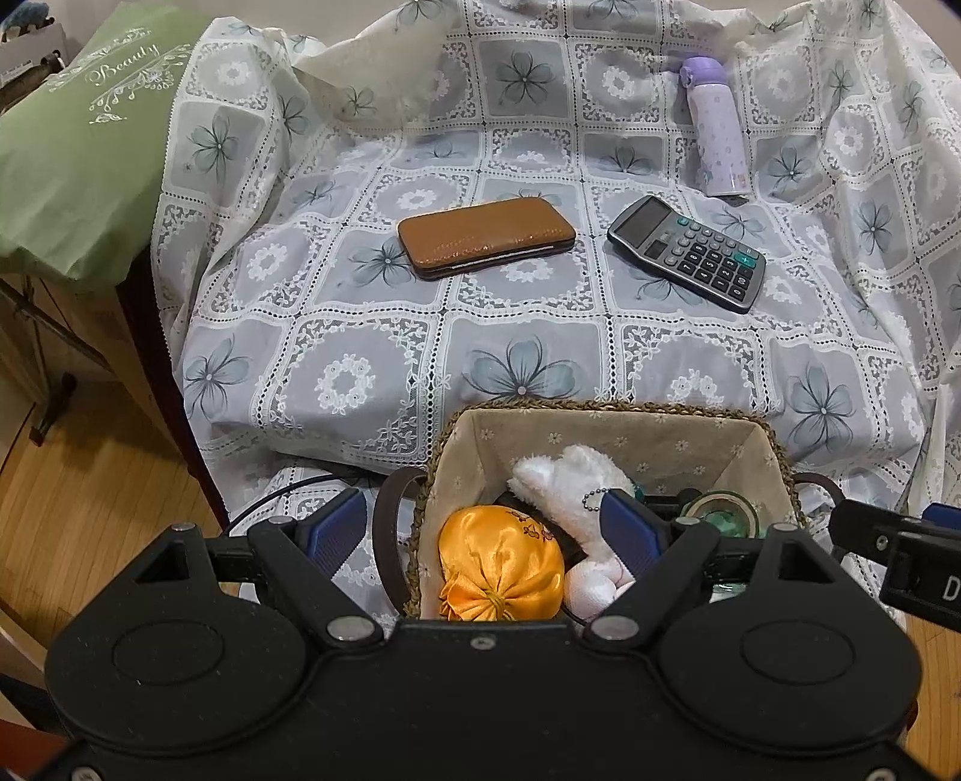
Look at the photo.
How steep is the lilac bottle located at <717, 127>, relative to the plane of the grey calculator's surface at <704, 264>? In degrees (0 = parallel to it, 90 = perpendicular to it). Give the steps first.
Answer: Ends: lower <727, 199>; upper <701, 56>
Axis, upper to lower (right, down, forward): x=0.16, y=0.92, z=0.35
Other normal: x=-0.01, y=-0.61, z=-0.79
Result: 57 degrees
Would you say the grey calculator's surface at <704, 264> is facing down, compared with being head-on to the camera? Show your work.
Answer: Normal (right, down, forward): x=-0.01, y=-0.61, z=-0.79
Result: nope
